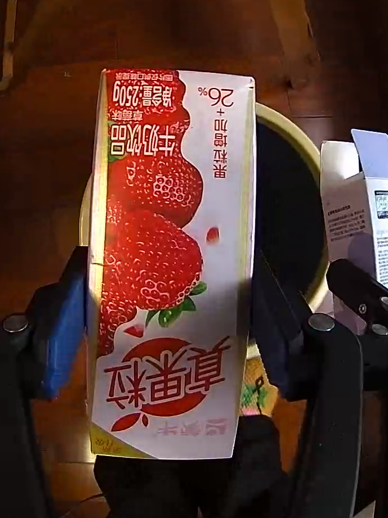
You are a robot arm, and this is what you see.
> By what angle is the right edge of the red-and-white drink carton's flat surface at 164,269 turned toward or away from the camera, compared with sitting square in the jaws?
1° away
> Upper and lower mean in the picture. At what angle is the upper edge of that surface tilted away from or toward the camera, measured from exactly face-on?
7° toward
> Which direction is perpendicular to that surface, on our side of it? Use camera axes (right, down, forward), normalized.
[0.11, 0.09, -0.99]
